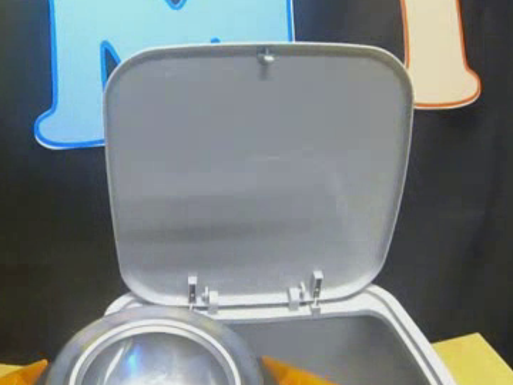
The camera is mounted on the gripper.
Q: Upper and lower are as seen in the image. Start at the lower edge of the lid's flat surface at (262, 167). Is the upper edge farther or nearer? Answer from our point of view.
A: Nearer
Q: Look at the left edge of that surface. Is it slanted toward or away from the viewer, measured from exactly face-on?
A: Toward the viewer
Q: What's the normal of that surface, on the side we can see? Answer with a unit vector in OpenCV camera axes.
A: (0.17, 0.43, -0.89)
